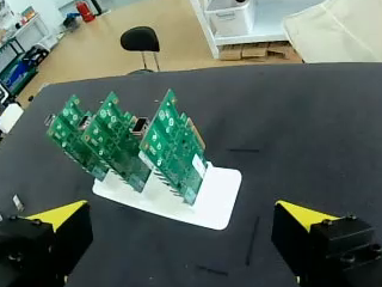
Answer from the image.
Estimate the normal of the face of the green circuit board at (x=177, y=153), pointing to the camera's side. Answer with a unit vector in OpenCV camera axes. (0.87, 0.11, -0.49)
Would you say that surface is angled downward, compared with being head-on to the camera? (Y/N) Y
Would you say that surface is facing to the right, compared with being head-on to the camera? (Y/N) Y
